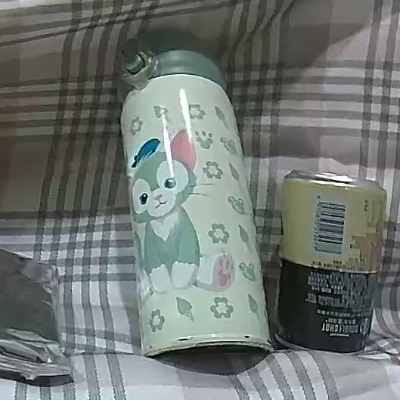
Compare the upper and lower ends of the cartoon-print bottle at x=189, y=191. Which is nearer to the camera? lower
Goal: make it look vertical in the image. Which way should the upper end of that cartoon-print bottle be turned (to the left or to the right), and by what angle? turn it 8° right
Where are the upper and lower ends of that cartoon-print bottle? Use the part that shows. x=162, y=31 and x=209, y=356
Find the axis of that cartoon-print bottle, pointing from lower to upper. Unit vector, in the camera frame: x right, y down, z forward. x=-0.11, y=-0.89, z=0.44
